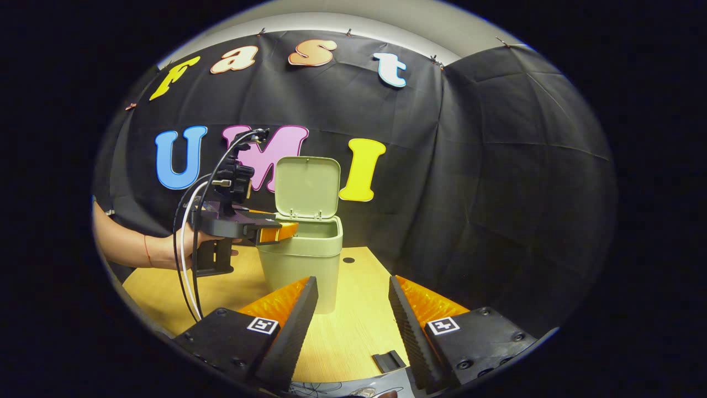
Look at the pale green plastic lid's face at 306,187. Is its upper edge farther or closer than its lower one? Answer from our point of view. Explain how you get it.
Normal (right, down, forward): [0.10, 0.23, -0.97]
Result: closer
